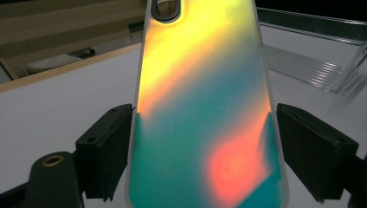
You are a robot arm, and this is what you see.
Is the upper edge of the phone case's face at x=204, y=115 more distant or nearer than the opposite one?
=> more distant
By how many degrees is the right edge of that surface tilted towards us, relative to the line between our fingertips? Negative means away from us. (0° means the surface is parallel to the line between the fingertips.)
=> 3
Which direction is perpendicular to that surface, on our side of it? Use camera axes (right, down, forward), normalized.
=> [-0.05, -0.34, -0.94]
